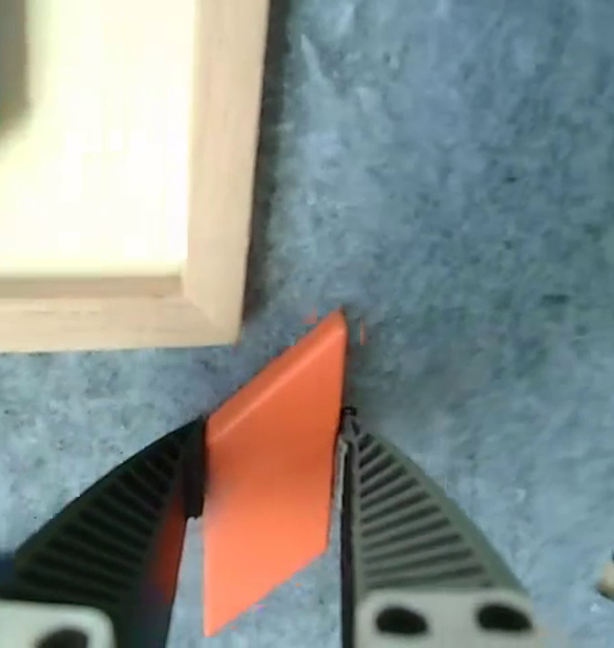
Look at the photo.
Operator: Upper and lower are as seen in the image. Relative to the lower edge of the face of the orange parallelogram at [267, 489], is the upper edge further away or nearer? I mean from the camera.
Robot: nearer
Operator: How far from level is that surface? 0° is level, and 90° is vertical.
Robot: 4 deg
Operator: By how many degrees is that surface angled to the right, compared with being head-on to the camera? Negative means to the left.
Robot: 13
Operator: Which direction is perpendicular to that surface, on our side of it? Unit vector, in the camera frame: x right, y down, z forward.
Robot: (0.23, 0.43, -0.88)
